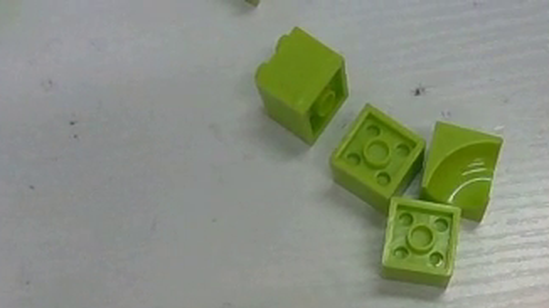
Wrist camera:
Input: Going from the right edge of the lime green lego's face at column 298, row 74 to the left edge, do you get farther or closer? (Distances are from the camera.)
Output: farther
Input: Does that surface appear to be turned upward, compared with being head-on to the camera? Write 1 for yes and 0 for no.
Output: 1
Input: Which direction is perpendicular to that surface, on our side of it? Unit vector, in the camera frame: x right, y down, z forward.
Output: [-0.18, -0.38, -0.91]
